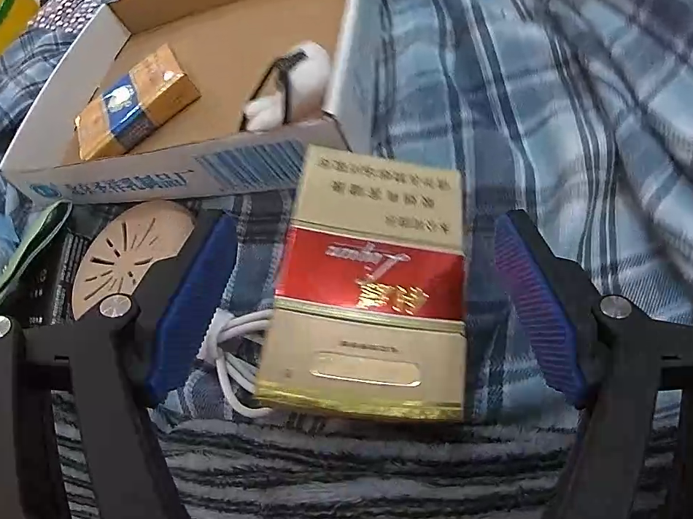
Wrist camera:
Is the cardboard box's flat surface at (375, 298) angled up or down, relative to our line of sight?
up
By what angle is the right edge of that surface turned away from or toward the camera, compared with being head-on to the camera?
7° away
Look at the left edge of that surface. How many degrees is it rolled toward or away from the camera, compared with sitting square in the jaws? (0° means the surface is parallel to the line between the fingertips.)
5° toward
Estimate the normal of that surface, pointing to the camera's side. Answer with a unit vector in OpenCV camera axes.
(0.06, -0.44, -0.90)
